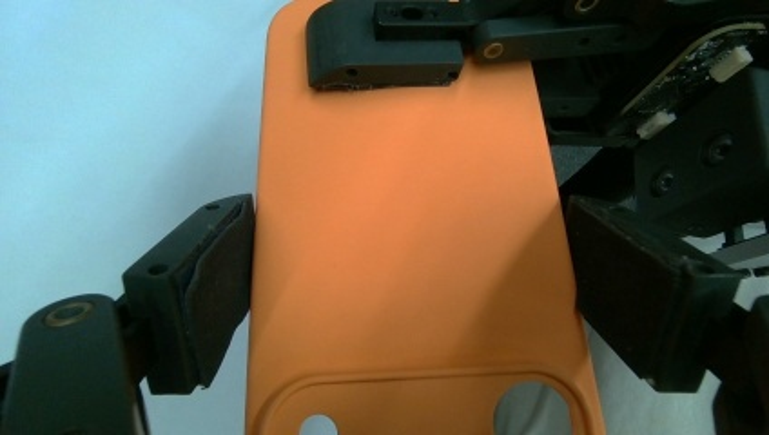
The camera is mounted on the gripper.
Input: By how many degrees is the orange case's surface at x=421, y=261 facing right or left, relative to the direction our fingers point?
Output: 0°.
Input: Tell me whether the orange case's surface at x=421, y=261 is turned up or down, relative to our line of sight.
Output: Up.
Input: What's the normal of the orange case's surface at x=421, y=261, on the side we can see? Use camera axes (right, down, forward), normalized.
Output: [0.00, -0.27, -0.96]
